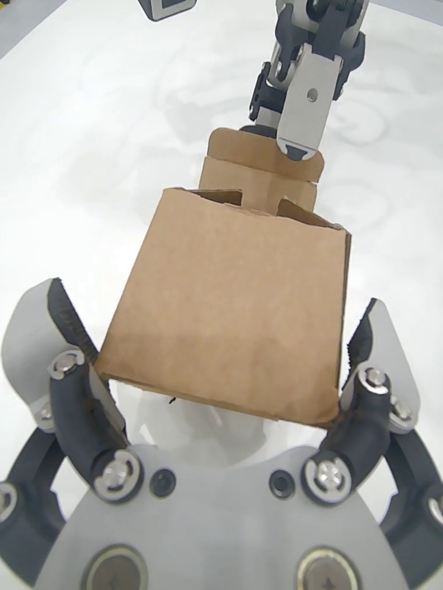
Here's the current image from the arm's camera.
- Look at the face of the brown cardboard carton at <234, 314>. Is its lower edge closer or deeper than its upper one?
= closer
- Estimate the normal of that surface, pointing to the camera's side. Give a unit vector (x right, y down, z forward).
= (0.06, -0.40, -0.91)
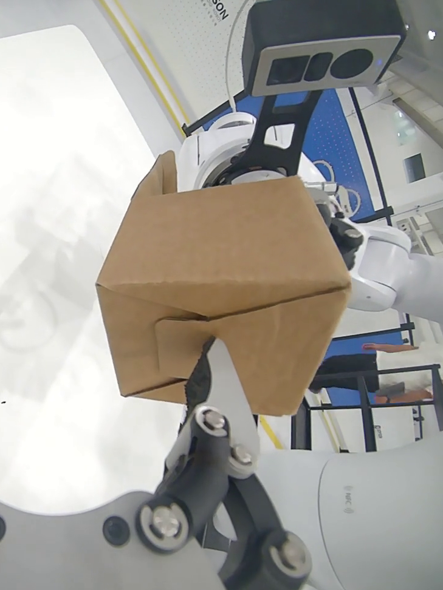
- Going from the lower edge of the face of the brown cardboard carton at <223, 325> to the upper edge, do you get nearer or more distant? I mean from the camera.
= nearer
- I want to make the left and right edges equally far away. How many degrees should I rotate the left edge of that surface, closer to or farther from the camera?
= turn it farther from the camera by 1°
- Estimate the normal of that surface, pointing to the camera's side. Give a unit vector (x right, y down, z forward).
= (0.02, 0.63, -0.77)
